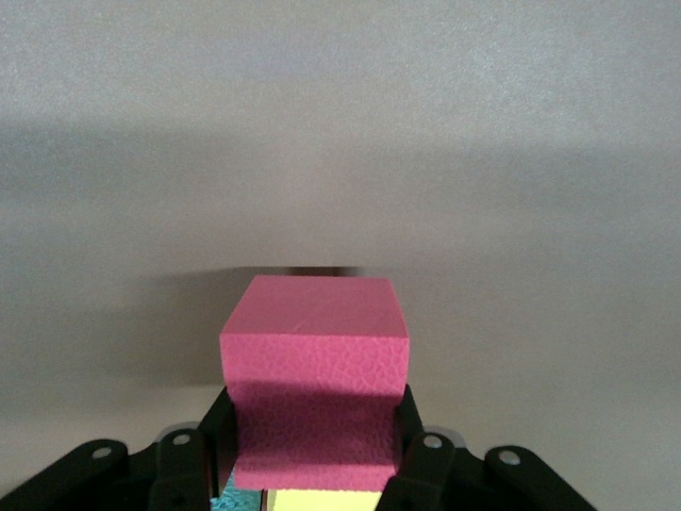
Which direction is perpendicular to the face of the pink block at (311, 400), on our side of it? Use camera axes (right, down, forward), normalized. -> (-0.02, 0.24, -0.97)
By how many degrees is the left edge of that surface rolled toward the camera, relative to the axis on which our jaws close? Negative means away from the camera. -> -1
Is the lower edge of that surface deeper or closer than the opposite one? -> deeper
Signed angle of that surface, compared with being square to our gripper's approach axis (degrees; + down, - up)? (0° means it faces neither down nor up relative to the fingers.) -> 10
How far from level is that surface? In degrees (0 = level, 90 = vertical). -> 9 degrees
